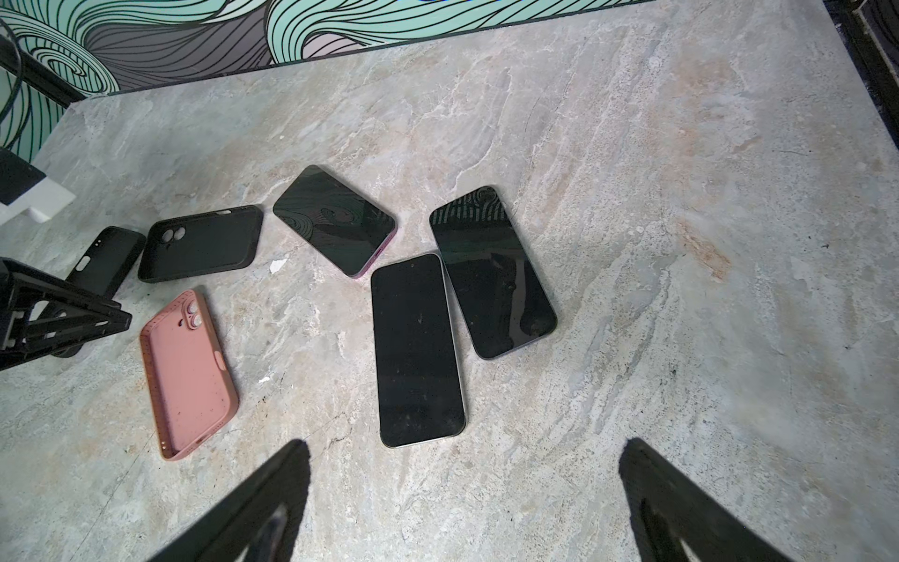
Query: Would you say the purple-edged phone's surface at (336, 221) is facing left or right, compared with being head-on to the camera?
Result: left
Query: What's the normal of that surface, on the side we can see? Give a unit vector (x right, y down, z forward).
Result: [-0.24, -0.33, -0.91]
